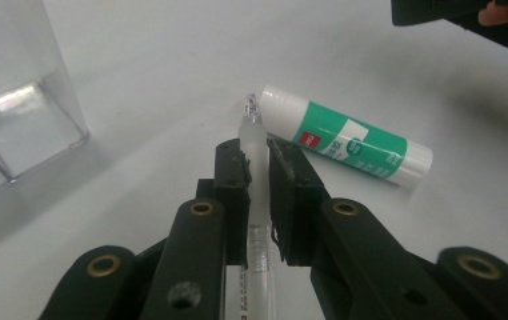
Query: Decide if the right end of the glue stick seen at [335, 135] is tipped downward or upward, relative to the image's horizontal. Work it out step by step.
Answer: Ends: right [424, 175]; left [258, 101]
Result: down
